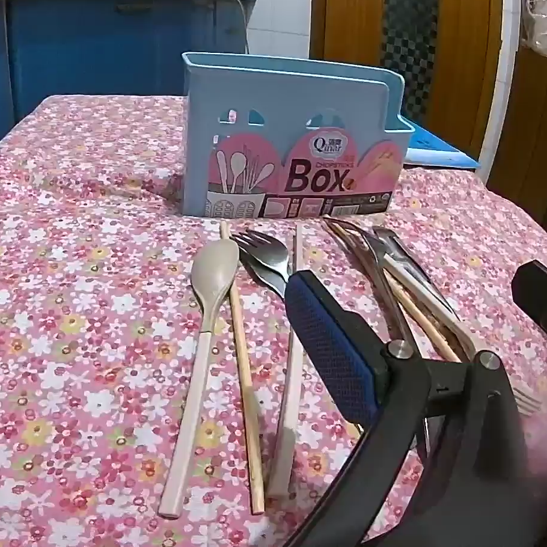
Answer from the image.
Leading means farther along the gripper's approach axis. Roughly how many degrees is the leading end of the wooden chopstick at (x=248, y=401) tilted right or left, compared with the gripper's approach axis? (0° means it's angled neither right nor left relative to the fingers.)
6° right

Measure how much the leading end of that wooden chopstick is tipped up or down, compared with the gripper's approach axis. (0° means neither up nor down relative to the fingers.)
10° up

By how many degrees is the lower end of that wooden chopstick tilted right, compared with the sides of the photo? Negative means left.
7

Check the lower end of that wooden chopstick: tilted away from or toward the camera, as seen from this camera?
Toward

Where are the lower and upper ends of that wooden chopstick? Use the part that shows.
(x=258, y=515) and (x=230, y=284)

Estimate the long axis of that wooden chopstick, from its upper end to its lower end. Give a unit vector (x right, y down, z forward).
(0.23, 0.66, -0.72)

